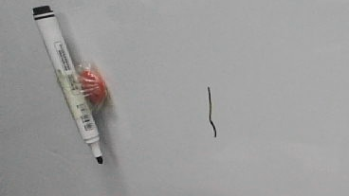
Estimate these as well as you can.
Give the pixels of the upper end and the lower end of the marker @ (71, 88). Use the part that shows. (41, 6) and (100, 163)
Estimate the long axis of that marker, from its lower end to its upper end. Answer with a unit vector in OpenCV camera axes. x=-0.25, y=-0.95, z=-0.20
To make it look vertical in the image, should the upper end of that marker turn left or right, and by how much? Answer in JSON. {"turn": "right", "degrees": 21}
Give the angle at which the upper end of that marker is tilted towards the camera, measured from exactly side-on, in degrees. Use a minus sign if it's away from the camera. 8
